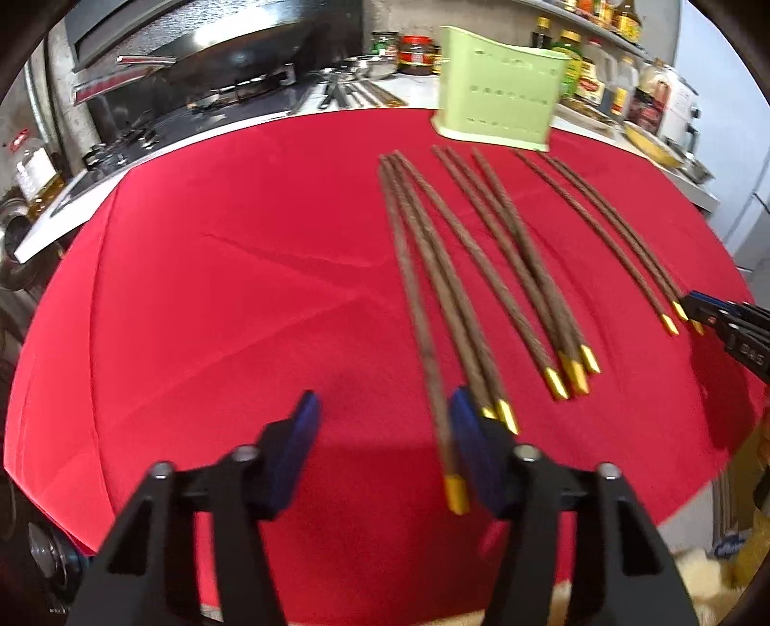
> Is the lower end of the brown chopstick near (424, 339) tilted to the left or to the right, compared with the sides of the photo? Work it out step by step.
Ends: lower (458, 515); upper (380, 165)
Result: To the right
